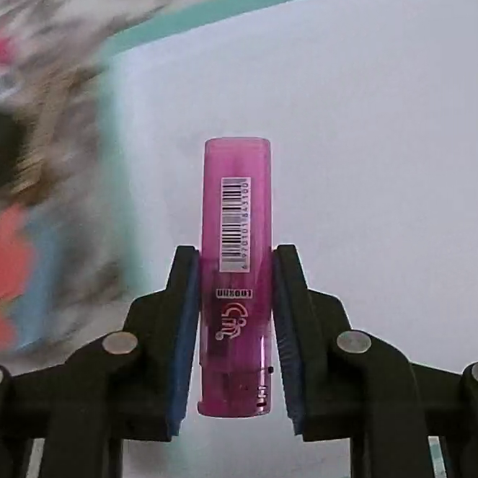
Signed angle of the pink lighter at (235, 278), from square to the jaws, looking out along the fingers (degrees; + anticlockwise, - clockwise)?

-3

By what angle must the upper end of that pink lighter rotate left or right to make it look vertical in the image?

Turn it 2° left

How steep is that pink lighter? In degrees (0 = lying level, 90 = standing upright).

9°

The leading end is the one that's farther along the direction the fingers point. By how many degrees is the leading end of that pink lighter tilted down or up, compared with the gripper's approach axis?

55° up

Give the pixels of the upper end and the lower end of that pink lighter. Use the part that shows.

(240, 137) and (228, 416)

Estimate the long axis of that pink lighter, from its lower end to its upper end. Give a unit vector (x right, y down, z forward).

x=0.04, y=-0.99, z=0.13

